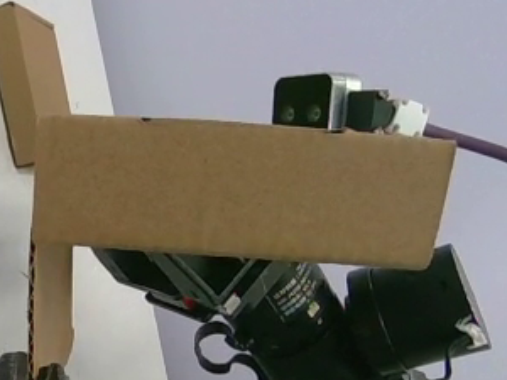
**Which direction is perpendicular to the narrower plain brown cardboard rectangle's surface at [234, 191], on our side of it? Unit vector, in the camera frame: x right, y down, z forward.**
(0.16, 0.03, -0.99)

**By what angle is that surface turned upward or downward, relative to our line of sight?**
Down by 2 degrees

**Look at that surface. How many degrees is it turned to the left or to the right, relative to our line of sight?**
Right by 7 degrees

